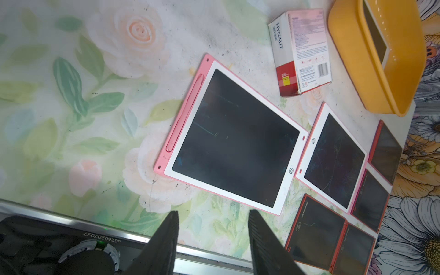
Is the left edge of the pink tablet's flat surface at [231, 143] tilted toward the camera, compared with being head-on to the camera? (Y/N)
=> Y
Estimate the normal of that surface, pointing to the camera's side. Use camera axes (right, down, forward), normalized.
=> [0.43, 0.09, -0.90]
